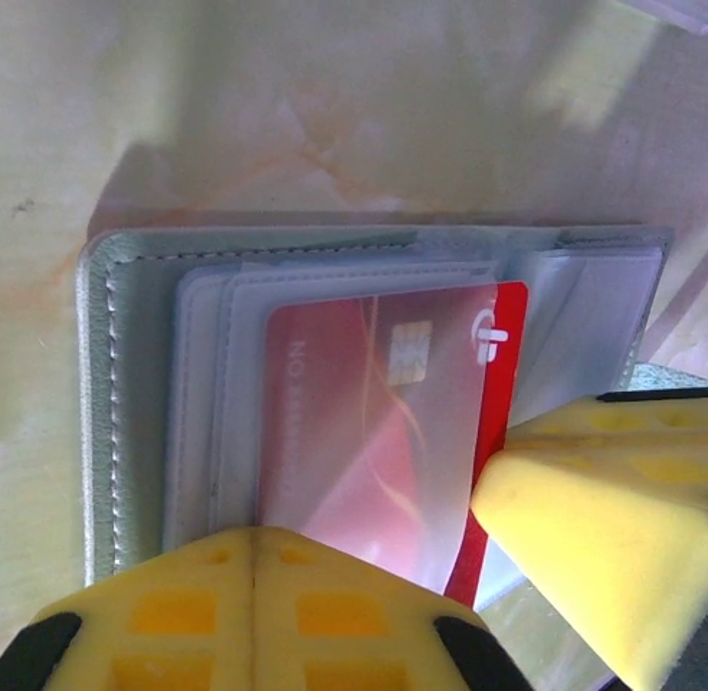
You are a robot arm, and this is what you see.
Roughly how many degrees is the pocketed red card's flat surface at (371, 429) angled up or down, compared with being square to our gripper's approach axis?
up by 10°

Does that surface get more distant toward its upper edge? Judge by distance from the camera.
no

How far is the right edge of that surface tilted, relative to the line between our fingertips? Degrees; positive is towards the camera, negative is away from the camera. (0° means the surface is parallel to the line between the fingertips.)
-30

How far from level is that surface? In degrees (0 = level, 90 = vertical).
7°

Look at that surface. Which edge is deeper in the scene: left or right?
the right edge

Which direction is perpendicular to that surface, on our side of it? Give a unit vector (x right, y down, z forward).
(0.62, 0.29, -0.73)

